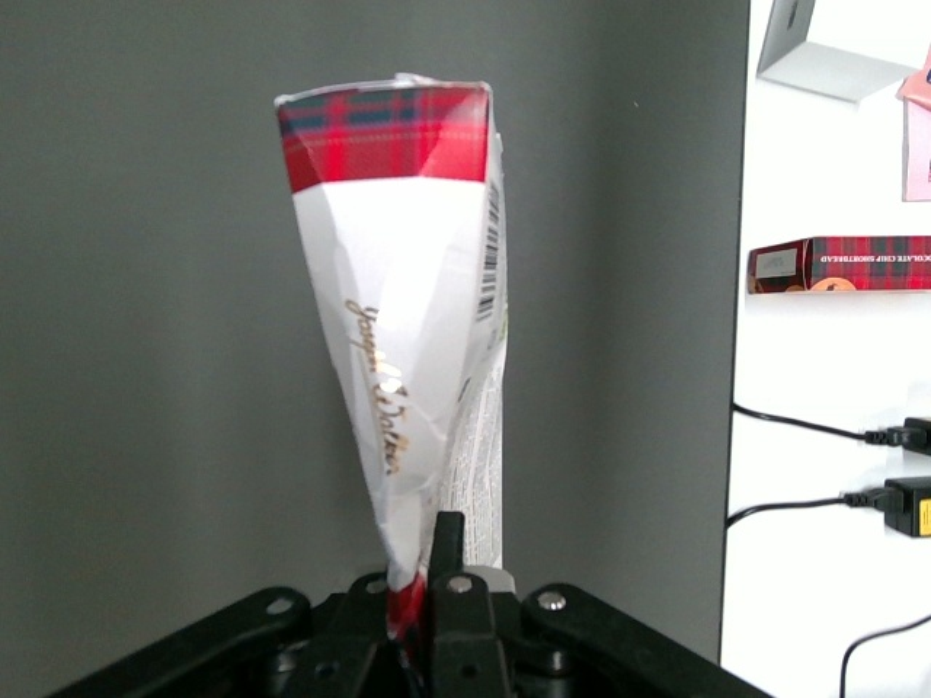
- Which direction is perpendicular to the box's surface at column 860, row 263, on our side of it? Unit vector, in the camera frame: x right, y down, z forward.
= x=0.07, y=0.05, z=-1.00
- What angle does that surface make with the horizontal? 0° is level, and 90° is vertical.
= 1 degree.
